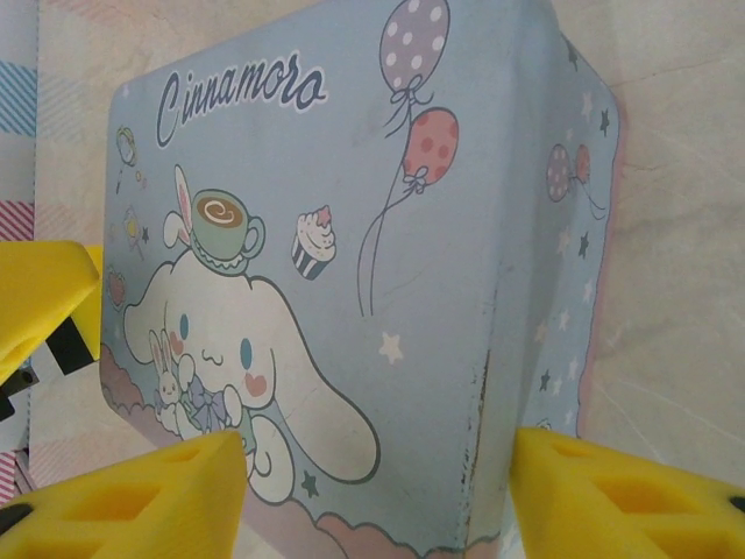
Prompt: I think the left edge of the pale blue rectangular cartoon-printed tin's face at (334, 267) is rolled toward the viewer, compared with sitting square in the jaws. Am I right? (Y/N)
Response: N

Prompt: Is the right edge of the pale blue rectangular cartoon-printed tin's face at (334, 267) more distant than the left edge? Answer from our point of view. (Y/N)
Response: N

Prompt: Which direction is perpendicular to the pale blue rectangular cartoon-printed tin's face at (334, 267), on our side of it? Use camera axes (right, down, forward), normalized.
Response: (-0.66, 0.02, -0.75)

